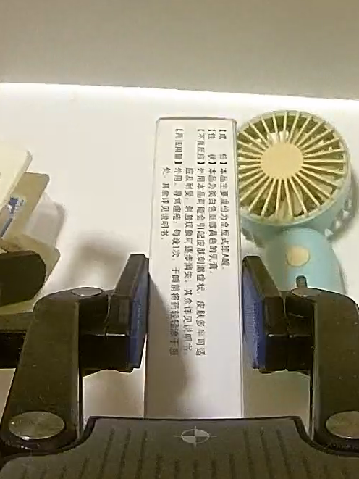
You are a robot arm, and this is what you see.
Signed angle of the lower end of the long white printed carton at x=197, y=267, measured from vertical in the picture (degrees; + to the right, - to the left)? 1
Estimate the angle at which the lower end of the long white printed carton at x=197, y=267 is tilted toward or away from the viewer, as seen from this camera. Toward the viewer by 25 degrees
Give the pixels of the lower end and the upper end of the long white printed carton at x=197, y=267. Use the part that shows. x=198, y=417 and x=195, y=116
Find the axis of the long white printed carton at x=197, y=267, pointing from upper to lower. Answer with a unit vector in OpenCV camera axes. [-0.01, 0.90, -0.44]
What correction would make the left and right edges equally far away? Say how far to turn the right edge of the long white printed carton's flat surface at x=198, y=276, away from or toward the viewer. Turn it away from the viewer by 2 degrees
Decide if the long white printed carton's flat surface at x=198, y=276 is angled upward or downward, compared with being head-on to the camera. Upward
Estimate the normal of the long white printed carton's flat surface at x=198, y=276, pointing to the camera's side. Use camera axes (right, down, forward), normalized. [-0.06, -0.44, -0.90]
